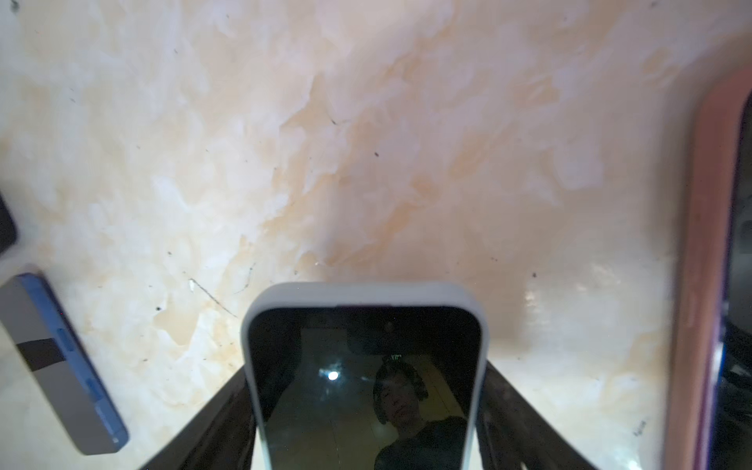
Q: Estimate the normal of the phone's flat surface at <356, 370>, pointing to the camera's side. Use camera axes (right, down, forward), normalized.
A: x=0.01, y=0.34, z=-0.94
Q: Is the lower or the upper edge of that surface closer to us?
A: Upper
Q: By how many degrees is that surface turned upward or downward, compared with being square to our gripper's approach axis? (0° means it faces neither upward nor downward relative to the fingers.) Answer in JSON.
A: {"direction": "up", "degrees": 9}
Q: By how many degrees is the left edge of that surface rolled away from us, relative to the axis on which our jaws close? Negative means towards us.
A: 2
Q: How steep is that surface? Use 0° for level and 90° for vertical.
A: 17°
